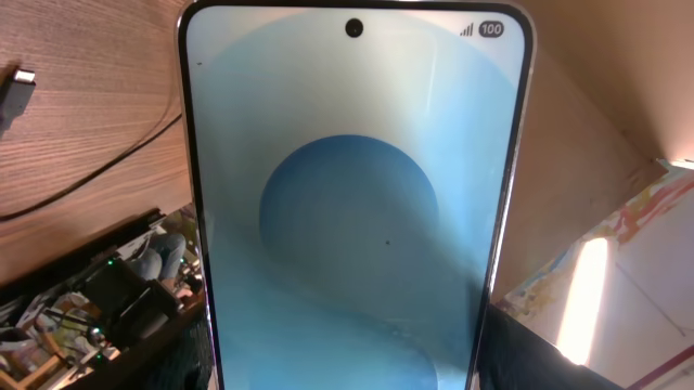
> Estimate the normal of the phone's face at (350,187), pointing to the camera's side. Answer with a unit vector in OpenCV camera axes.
[-0.01, 0.32, -0.95]
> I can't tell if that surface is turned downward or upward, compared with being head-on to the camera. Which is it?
Downward
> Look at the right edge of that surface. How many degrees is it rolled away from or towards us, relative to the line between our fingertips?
0°
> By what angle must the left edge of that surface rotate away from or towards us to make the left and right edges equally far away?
0°
